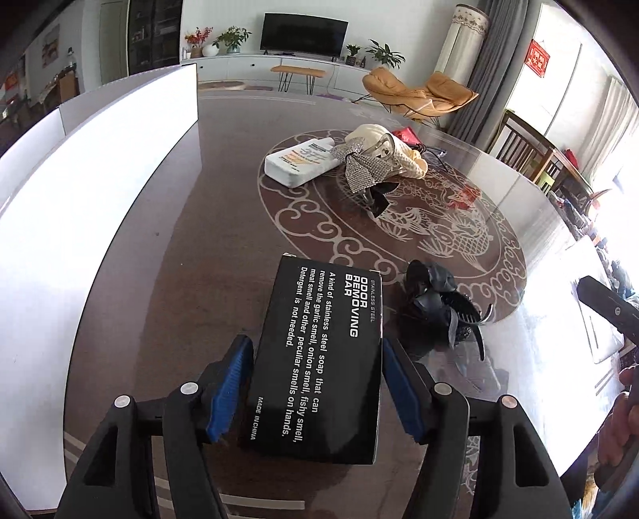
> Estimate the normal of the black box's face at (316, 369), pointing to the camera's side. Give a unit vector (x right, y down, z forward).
(0.15, -0.60, -0.78)
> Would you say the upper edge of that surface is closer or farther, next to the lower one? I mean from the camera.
farther
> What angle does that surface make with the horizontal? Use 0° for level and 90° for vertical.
2°
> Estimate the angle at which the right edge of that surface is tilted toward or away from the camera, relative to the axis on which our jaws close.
7° away from the camera
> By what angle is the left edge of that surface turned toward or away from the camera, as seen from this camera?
8° toward the camera
